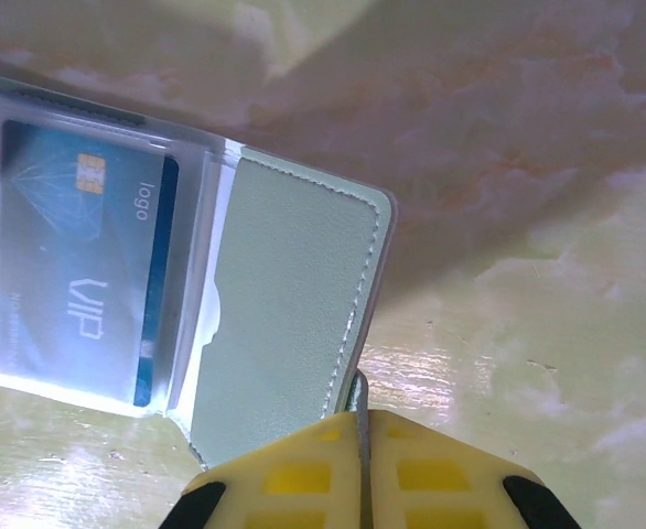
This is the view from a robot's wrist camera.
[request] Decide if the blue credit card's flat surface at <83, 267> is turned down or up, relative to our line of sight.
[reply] down
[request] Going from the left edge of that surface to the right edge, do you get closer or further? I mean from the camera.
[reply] closer
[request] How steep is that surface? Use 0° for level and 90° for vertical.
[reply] 3°
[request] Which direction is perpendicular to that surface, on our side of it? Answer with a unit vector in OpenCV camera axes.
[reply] (-0.10, 0.24, -0.96)
